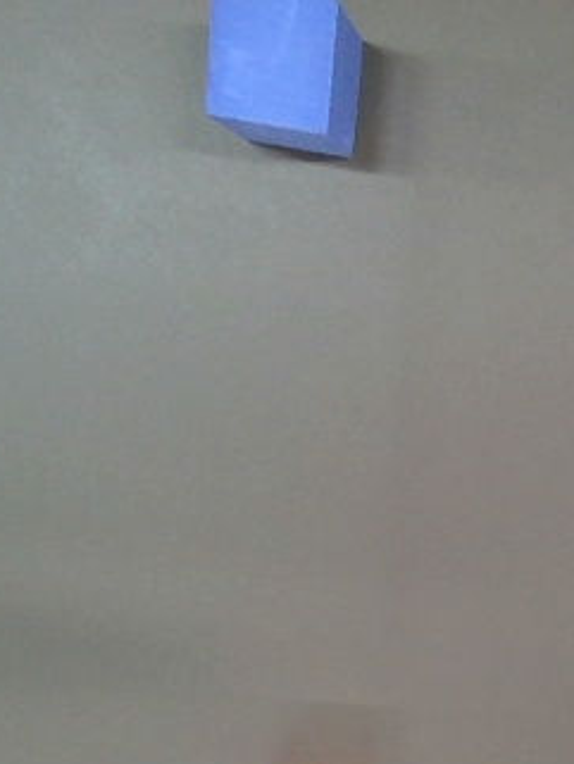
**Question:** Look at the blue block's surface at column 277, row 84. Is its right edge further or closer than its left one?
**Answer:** Closer

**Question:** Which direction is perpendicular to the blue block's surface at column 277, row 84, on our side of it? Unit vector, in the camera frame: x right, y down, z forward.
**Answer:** [-0.26, 0.05, -0.96]

